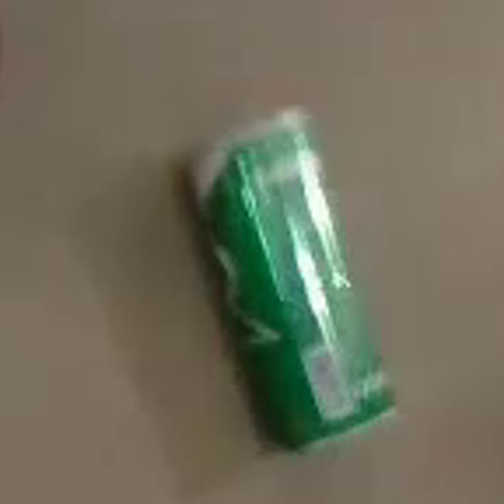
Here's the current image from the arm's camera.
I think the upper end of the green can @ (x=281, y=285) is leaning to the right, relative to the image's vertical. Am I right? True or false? false
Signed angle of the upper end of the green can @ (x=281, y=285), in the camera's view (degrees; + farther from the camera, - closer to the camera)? 0
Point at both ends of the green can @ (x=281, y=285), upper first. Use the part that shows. (x=233, y=129) and (x=333, y=440)
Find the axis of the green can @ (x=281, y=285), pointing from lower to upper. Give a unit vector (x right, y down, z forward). [-0.33, -0.94, 0.03]
